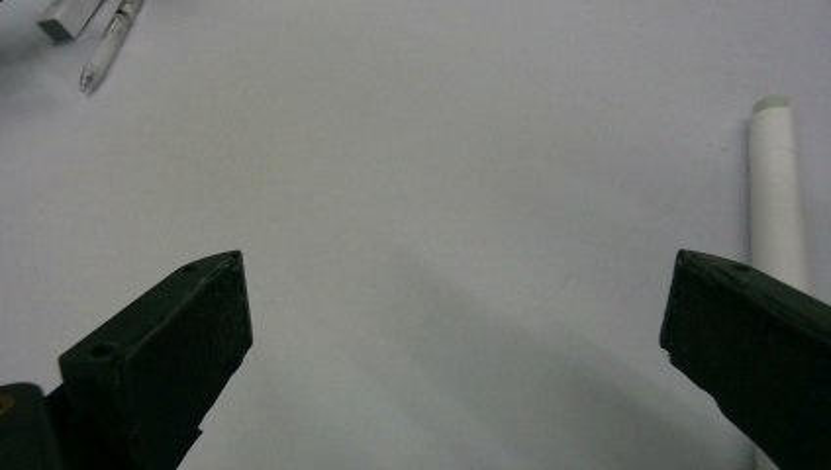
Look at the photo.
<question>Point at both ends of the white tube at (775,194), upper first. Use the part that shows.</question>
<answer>(770,97) and (780,290)</answer>
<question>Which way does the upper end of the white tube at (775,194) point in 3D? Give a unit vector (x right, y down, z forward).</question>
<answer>[0.35, -0.82, 0.46]</answer>
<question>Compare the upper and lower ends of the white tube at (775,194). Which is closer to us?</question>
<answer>lower</answer>
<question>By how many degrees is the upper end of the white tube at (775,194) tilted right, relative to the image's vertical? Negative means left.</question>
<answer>-3</answer>
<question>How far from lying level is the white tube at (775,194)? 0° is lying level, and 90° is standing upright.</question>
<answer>1°</answer>
